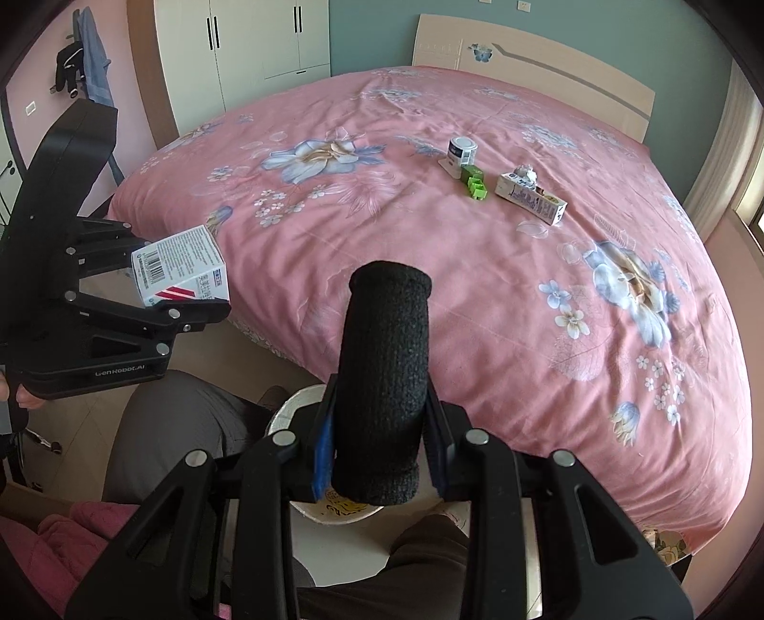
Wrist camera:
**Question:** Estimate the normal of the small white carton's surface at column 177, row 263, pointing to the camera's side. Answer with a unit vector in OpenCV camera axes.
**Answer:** (0.31, -0.56, -0.76)

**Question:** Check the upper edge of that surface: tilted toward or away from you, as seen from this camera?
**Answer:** Away from me.

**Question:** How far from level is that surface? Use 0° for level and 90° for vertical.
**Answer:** 16°.

